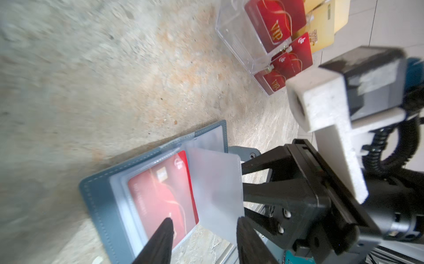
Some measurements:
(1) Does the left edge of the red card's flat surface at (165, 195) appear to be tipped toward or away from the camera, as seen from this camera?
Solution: toward
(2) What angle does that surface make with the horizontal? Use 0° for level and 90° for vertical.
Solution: 3 deg
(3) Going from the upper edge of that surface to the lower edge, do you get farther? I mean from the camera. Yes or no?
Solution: yes
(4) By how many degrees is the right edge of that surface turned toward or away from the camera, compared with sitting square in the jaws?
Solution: away by 45 deg
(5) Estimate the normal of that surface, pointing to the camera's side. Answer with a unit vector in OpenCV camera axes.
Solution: (0.74, 0.10, -0.66)
